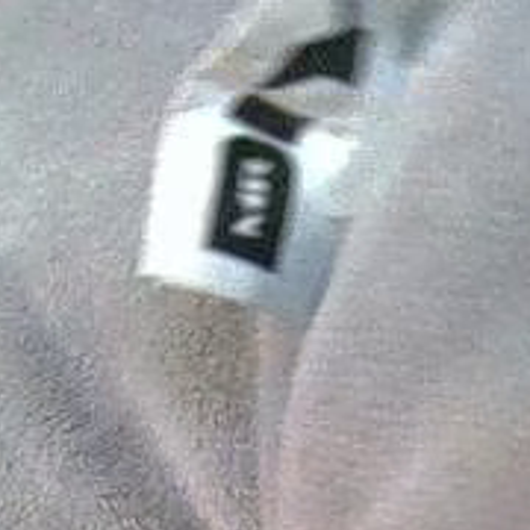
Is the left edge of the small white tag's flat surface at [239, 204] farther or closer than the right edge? farther
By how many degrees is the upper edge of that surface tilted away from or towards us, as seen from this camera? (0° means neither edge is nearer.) 6° towards us
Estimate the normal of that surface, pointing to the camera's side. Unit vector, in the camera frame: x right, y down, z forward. [-0.65, 0.11, -0.76]
